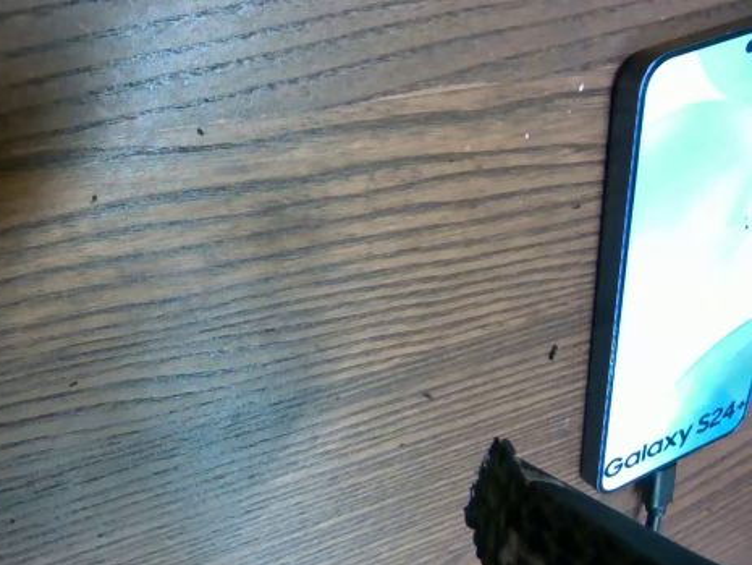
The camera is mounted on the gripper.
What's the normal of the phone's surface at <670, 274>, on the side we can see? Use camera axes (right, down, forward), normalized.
x=0.51, y=0.34, z=-0.79
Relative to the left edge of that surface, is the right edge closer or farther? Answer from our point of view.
Farther.
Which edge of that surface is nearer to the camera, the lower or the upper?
Upper.
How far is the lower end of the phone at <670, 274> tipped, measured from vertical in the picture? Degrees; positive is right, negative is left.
-2
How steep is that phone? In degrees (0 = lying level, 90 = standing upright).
0°.
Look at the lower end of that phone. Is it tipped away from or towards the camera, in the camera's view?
Away.
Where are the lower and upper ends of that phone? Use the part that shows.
<662, 504> and <680, 35>
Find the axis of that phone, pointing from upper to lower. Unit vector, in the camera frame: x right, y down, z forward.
x=0.22, y=0.83, z=0.51
